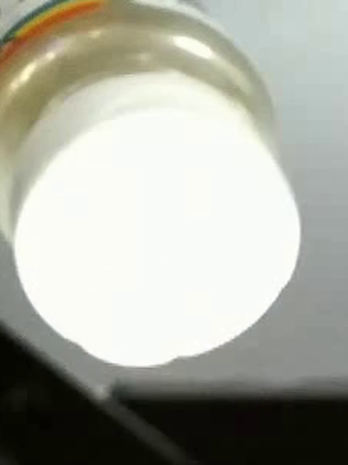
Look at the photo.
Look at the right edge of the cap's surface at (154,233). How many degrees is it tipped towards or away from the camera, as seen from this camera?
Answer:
7° away from the camera
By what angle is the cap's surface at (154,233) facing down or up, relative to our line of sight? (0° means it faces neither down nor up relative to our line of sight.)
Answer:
25° down
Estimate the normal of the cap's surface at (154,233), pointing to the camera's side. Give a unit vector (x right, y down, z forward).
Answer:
(0.13, 0.42, -0.90)
